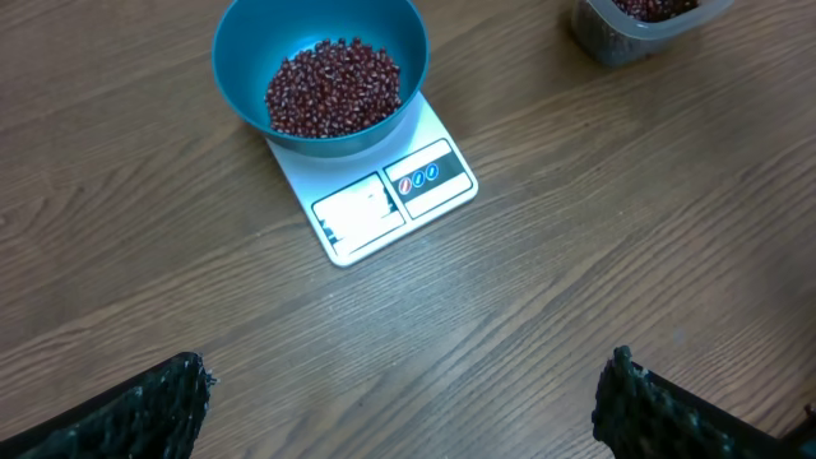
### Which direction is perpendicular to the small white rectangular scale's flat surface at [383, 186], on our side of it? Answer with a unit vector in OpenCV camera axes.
x=0.09, y=-0.20, z=-0.97

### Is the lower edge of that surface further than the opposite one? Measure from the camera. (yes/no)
no

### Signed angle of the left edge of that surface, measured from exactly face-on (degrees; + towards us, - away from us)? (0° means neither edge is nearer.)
2

